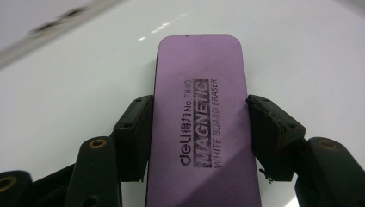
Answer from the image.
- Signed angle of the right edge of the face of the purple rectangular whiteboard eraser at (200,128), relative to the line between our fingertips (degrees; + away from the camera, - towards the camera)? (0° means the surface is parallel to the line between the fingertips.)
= 0
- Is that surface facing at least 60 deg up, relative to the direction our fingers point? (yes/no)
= No
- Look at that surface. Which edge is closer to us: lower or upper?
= The lower edge
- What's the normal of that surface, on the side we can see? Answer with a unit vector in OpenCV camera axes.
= [-0.01, -0.38, -0.93]
